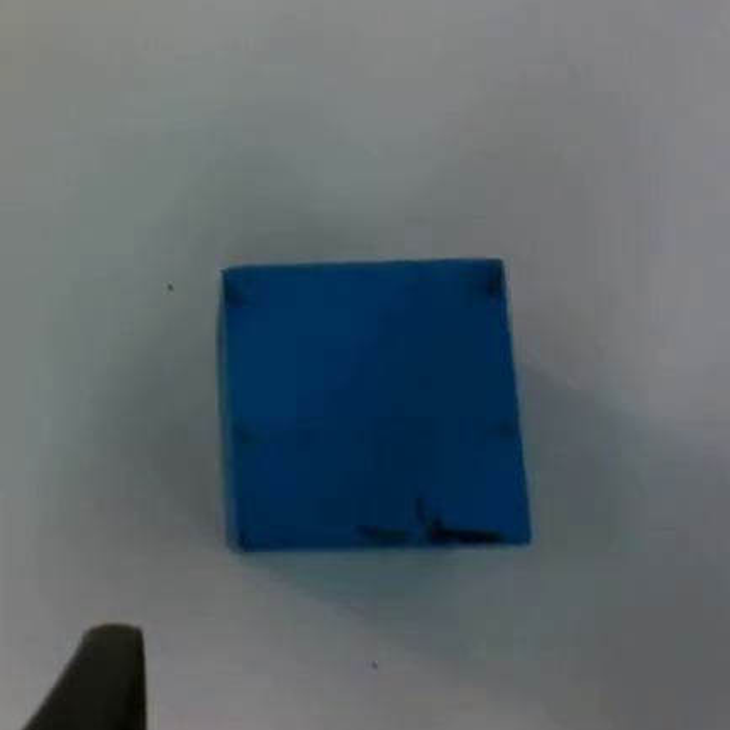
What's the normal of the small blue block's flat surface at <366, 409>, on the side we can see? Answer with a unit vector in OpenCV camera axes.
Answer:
[0.16, -0.26, -0.95]
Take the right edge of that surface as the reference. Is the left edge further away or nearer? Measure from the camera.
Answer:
nearer
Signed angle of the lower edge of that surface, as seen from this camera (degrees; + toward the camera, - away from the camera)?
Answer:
13
